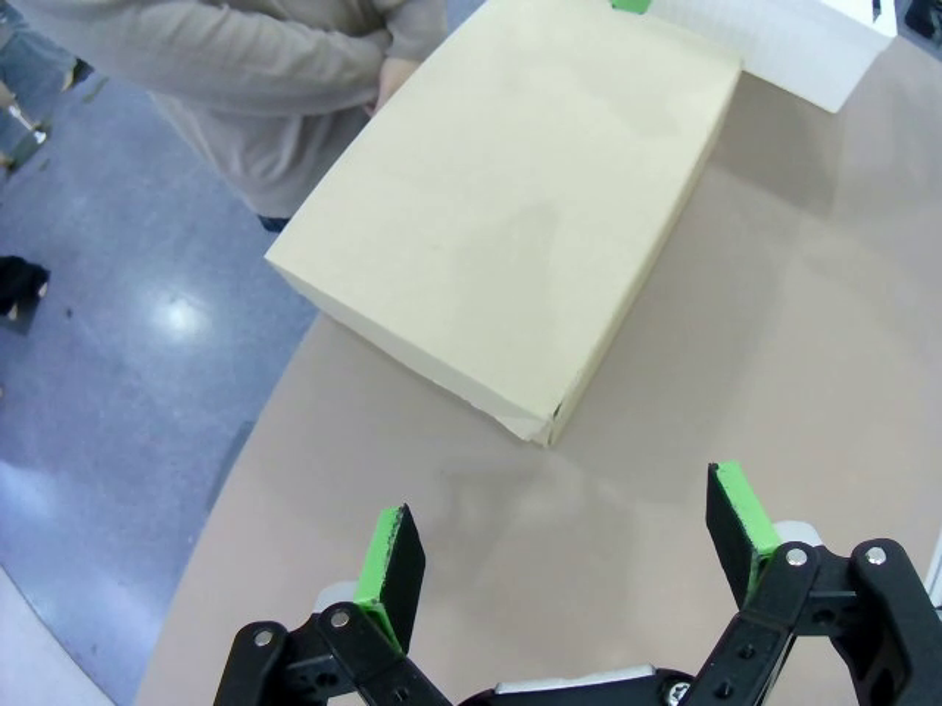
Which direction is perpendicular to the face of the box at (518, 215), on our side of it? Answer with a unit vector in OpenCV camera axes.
(-0.09, -0.27, -0.96)

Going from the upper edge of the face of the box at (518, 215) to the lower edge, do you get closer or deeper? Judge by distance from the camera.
Closer.

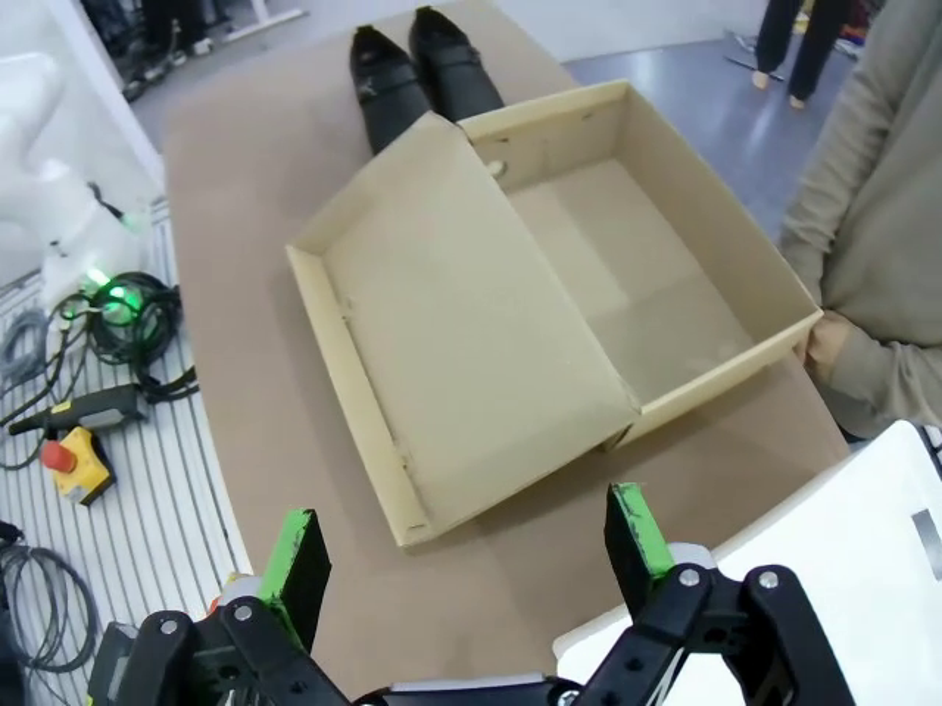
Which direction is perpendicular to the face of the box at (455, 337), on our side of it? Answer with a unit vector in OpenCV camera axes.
(-0.54, -0.11, -0.84)

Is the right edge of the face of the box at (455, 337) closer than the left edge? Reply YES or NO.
YES

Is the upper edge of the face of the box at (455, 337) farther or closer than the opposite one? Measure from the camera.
Farther.

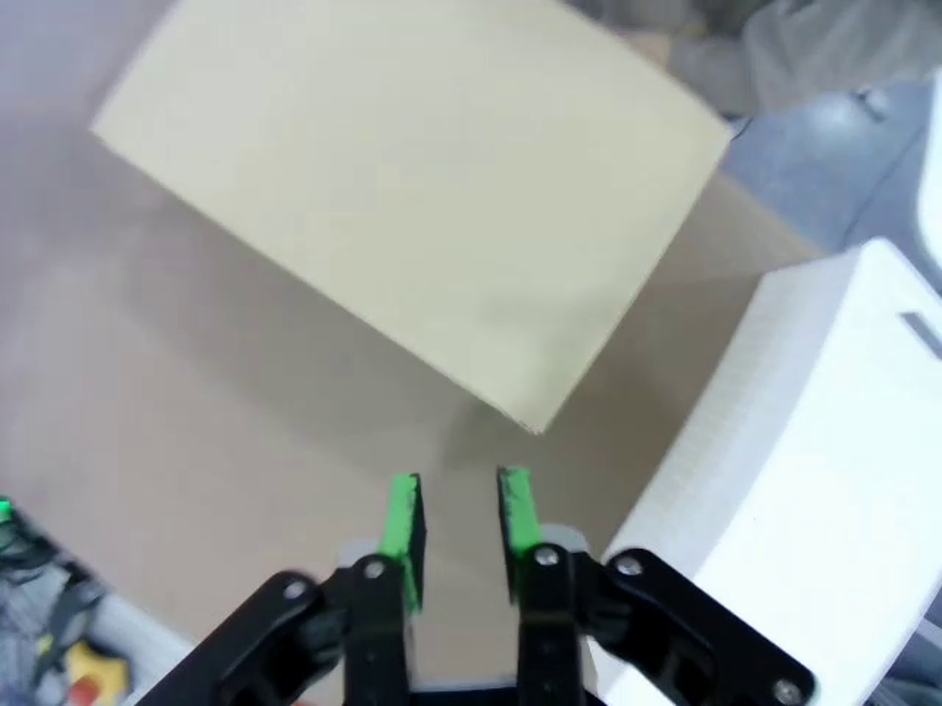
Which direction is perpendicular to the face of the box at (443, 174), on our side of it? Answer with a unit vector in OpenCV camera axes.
(0.02, 0.08, -1.00)

